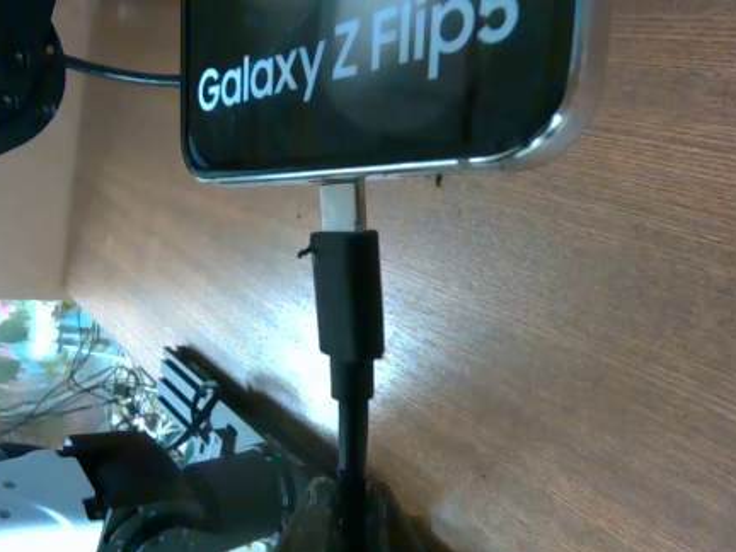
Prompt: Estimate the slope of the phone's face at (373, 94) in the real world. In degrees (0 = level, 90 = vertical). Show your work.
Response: Normal (right, down, forward): [-0.65, 0.02, -0.76]
Up: [-0.68, -0.03, -0.73]
Result: 4°

